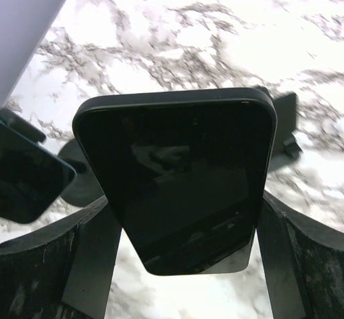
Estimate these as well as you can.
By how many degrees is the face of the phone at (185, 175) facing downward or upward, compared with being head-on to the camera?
Down by 48 degrees
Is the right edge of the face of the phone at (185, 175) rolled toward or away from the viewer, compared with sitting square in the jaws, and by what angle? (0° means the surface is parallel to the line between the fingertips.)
Away by 2 degrees
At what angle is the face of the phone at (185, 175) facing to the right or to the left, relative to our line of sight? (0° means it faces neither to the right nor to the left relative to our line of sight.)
0 degrees
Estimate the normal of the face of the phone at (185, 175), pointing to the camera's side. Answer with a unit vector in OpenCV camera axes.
[-0.04, 0.70, -0.71]
